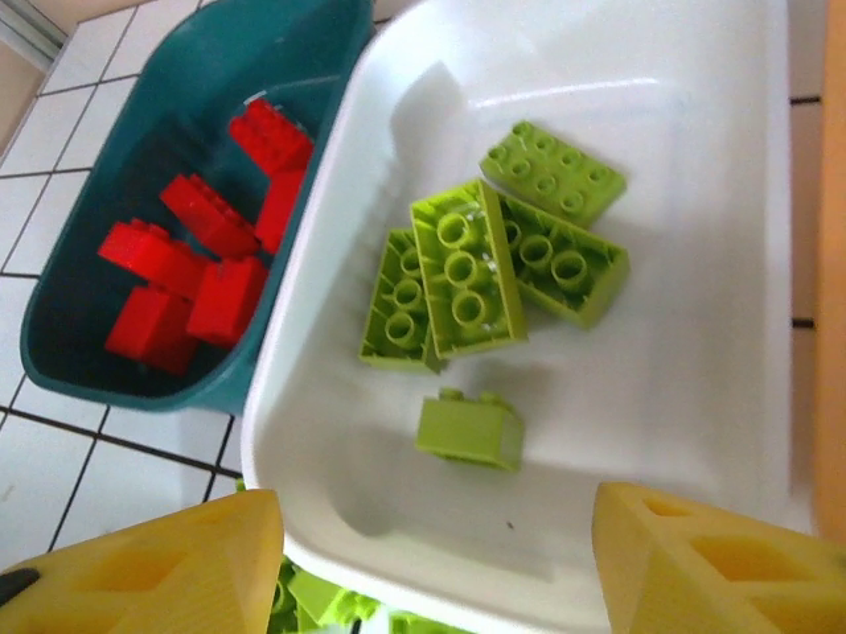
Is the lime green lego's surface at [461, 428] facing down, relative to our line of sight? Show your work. Normal (right, down, forward): x=-0.41, y=-0.38, z=-0.83
Result: No
